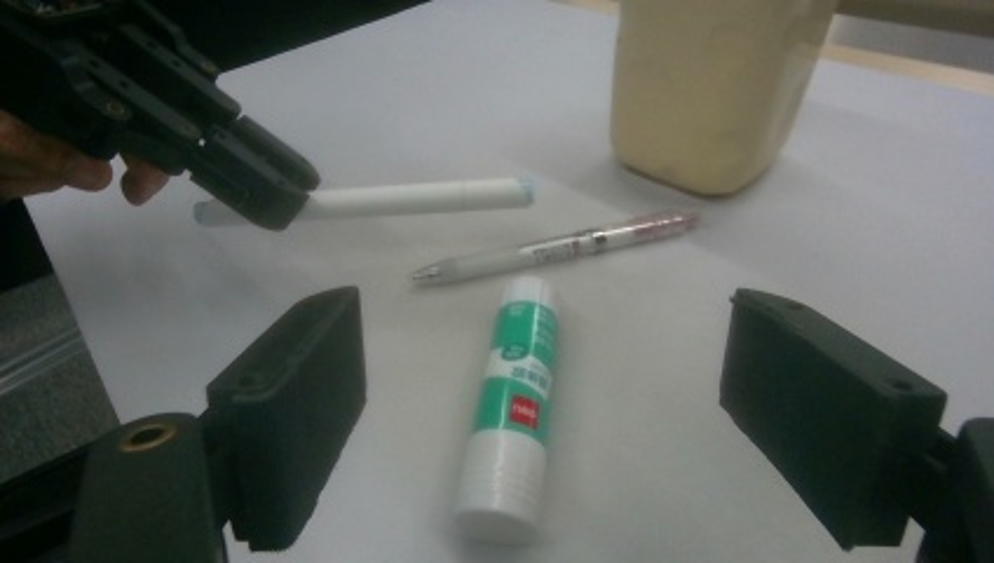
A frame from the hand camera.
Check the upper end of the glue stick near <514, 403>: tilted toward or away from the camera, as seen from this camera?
Away from the camera
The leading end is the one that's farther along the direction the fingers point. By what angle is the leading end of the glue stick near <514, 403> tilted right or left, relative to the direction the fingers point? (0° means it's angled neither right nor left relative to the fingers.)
Right by 12°
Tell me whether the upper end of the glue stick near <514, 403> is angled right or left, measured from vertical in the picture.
Right
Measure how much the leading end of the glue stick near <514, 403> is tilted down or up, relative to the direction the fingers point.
Up by 28°
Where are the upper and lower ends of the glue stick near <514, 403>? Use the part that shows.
<536, 278> and <489, 541>
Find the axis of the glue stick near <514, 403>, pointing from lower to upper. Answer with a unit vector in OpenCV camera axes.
(0.18, -0.69, 0.70)
